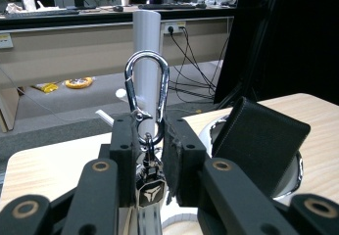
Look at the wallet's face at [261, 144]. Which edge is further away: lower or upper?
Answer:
lower
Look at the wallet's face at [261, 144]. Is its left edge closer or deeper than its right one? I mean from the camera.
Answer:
closer
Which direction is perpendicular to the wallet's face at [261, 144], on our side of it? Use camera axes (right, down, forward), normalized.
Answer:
[0.15, 0.16, -0.98]
